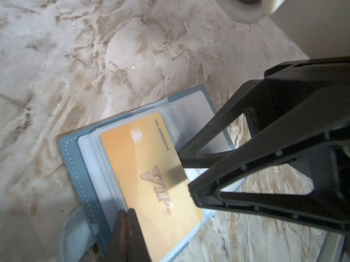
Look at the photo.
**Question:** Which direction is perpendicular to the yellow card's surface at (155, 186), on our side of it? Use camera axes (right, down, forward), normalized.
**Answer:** (0.64, -0.24, -0.73)

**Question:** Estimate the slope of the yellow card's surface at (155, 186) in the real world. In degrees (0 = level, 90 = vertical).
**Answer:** 2°

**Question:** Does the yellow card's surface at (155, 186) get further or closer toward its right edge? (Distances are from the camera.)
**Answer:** further

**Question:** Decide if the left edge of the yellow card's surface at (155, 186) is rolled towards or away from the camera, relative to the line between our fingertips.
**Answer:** towards

